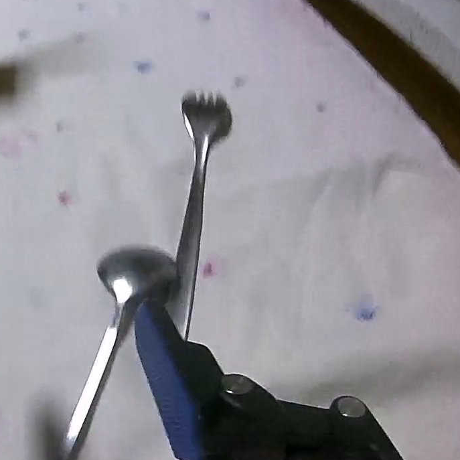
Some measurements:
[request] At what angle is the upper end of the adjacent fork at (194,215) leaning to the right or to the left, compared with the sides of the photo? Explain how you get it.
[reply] Ends: upper (206,93); lower (173,337)
Result: 8 degrees right.
